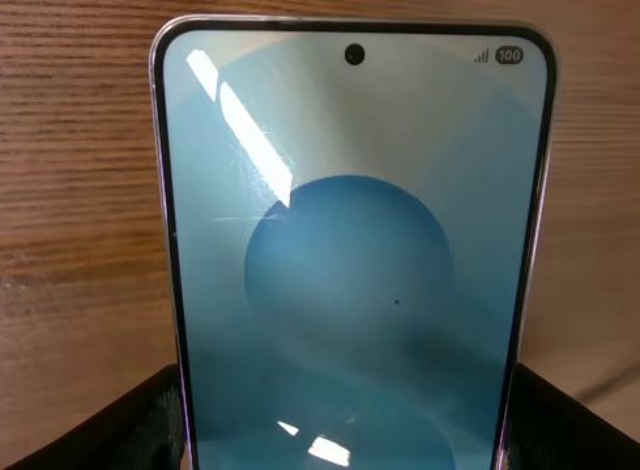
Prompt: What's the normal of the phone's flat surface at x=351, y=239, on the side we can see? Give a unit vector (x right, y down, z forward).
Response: (-0.06, 0.29, -0.95)

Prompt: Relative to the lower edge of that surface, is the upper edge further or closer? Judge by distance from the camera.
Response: Closer

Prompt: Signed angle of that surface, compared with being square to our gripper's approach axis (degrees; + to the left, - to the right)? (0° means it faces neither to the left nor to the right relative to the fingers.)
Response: 0

